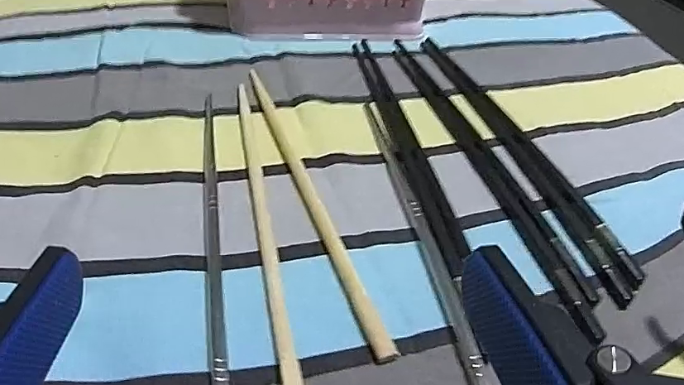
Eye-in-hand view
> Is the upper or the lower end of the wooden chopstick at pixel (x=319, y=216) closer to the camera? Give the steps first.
Ends: upper (x=249, y=70); lower (x=389, y=361)
Axis, lower to upper (right, down, forward): [-0.37, -0.67, 0.64]
Result: The lower end.
